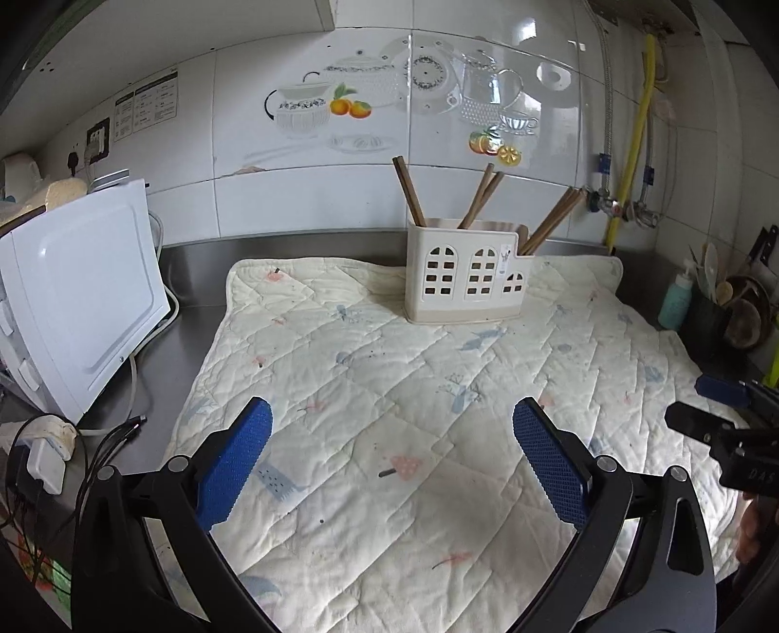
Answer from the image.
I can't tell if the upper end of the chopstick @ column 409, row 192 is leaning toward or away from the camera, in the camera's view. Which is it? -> toward
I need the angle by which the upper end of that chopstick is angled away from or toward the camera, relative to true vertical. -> 13° toward
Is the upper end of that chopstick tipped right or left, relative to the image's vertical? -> left
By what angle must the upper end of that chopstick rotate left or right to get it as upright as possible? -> turn it 21° right
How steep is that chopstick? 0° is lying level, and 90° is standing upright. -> 66°
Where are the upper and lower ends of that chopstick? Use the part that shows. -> column 396, row 156 and column 422, row 228
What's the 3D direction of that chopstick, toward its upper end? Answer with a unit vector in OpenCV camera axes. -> [-0.34, -0.71, -0.61]
